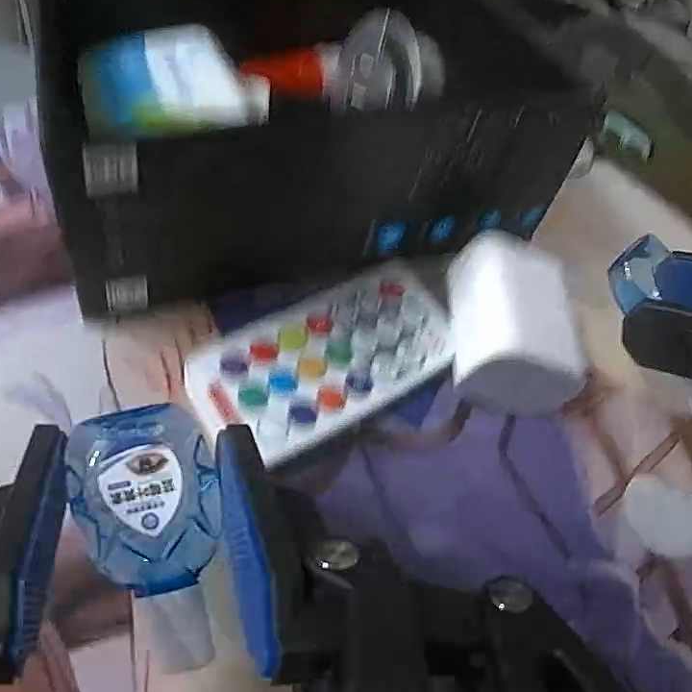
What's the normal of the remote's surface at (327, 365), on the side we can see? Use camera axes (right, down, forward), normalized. [0.23, -0.50, -0.83]
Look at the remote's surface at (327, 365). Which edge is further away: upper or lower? the upper edge
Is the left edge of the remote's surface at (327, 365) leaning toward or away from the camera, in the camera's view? toward the camera
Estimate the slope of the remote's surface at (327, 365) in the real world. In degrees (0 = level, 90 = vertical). 1°
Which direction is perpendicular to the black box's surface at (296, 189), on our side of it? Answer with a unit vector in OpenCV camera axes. [0.35, 0.84, -0.42]
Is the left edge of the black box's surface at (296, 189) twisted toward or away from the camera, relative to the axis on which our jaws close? toward the camera
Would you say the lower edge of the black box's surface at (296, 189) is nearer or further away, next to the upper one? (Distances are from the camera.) further away
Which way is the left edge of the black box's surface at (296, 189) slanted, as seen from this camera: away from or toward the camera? toward the camera
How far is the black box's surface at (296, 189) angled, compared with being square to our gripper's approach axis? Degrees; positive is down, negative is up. 38
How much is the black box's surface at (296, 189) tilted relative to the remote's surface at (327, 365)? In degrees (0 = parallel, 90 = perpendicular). 89°
